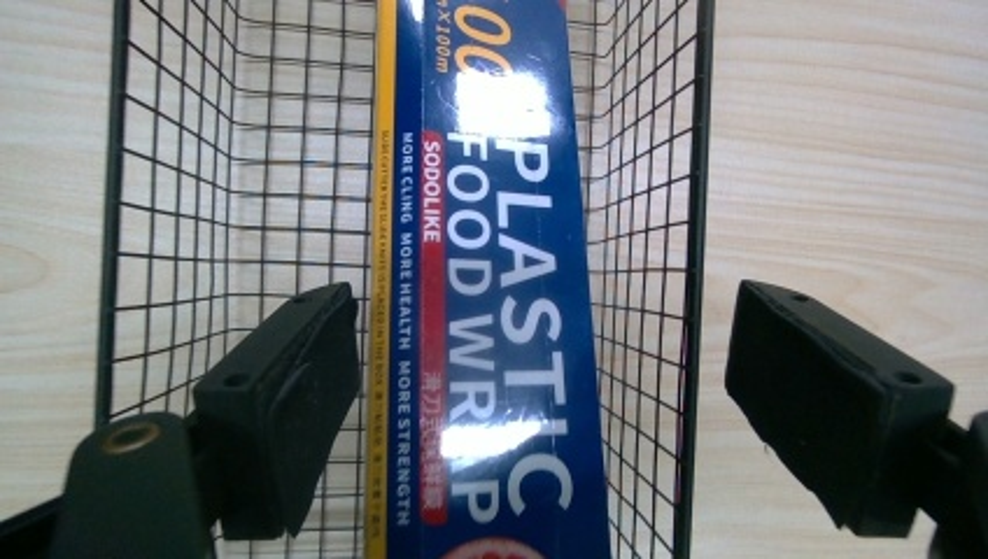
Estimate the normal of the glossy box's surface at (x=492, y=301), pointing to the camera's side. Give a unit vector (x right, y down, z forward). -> [0.21, -0.26, -0.94]
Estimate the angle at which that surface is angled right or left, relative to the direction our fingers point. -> 15° right
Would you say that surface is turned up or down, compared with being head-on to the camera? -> Up
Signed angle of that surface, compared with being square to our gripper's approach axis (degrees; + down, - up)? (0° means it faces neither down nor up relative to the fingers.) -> -33
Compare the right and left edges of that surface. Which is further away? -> The right edge
